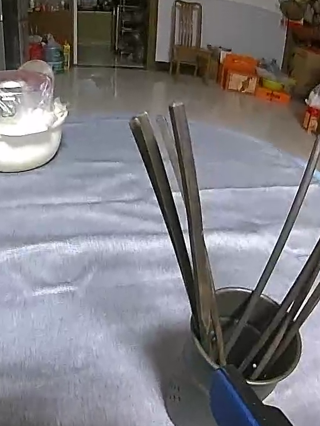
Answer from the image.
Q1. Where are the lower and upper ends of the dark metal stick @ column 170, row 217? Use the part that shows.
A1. column 198, row 320 and column 136, row 116

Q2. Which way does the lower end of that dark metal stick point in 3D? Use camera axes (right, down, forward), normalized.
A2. [0.29, 0.93, 0.25]

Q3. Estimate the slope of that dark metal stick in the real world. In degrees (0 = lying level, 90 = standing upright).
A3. 60 degrees

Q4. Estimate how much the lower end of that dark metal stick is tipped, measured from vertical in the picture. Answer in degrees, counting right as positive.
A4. 17

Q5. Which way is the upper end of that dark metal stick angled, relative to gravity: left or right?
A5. left

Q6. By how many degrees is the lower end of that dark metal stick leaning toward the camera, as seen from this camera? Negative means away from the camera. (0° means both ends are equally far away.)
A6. -17

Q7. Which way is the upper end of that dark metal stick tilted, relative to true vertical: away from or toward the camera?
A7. away

